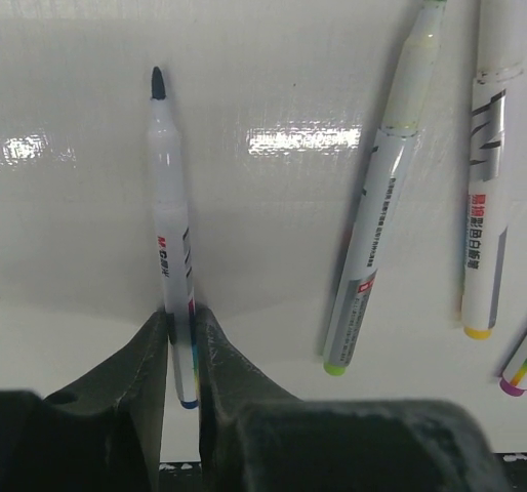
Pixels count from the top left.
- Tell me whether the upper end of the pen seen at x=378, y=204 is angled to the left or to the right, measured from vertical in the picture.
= Right
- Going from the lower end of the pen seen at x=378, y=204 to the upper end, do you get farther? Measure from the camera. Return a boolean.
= False
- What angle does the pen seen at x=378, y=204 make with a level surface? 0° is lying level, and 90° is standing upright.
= 2 deg
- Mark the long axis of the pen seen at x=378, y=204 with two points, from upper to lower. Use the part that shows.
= x=435, y=0 and x=330, y=374
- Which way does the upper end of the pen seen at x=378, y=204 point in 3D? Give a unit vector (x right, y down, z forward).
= (0.08, -0.82, -0.57)
